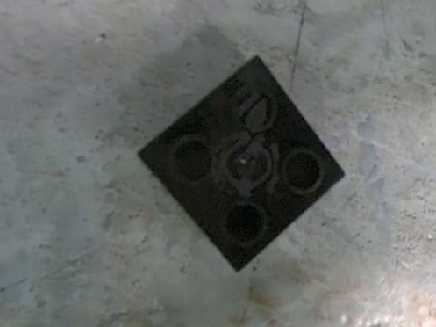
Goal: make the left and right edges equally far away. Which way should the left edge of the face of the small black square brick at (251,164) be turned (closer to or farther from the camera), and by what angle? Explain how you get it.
Normal (right, down, forward): [0.02, 0.03, -1.00]
Result: turn it 4 degrees farther from the camera
